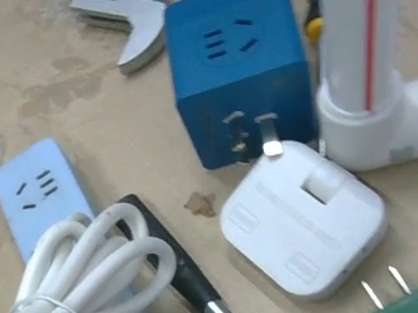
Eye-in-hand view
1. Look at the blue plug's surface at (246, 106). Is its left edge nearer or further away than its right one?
nearer
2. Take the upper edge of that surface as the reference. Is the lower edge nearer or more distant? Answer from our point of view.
more distant
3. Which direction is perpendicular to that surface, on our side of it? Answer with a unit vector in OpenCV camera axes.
(0.12, 0.79, -0.61)
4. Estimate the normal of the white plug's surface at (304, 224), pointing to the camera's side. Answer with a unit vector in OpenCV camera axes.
(-0.35, -0.36, -0.86)
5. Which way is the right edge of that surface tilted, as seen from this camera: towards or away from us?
towards
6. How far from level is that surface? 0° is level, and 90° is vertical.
13°
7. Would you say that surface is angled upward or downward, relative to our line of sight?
up
